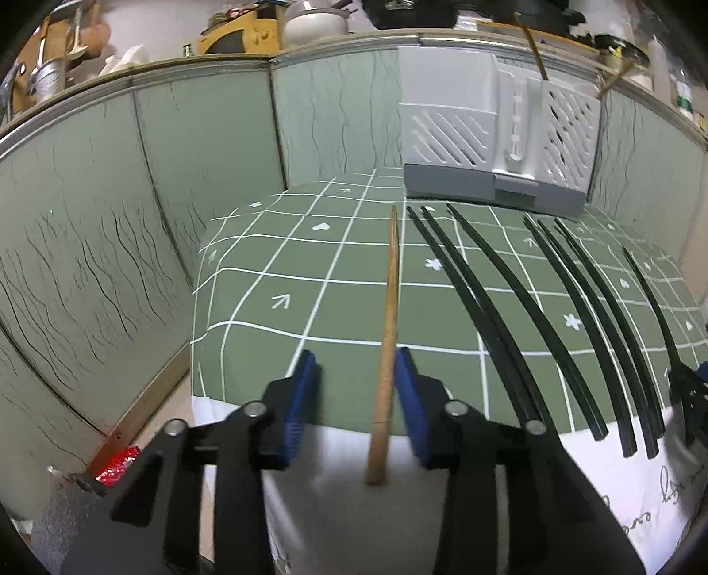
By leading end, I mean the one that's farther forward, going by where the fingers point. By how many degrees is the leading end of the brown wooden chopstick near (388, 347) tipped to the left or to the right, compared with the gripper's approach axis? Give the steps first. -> Ends: upper (395, 206); lower (373, 485)
Axis, lower to upper (right, down, forward): [0.14, -0.64, 0.75]
Fingers: [-0.01, -0.24, 0.97]
Result: 10 degrees right
